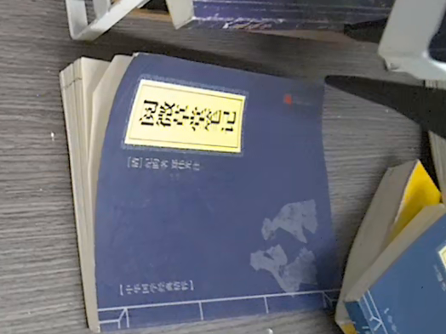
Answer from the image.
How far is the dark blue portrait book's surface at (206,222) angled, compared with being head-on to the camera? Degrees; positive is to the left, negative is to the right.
-49
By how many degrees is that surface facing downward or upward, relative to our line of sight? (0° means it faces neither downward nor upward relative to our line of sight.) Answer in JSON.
{"direction": "up", "degrees": 4}
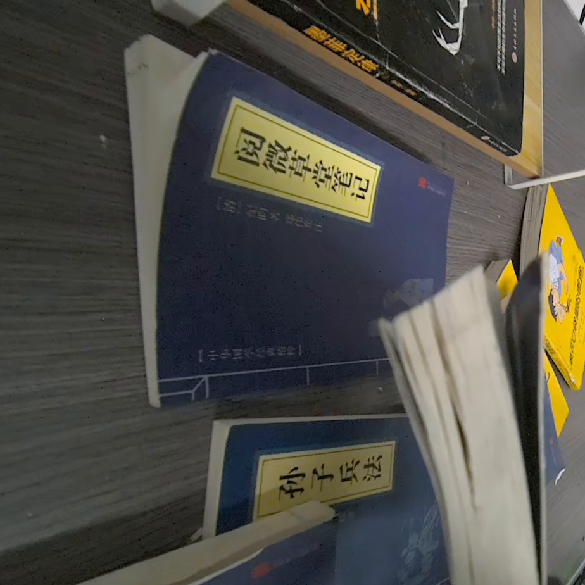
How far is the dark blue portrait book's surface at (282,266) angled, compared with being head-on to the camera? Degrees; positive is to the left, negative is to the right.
-35
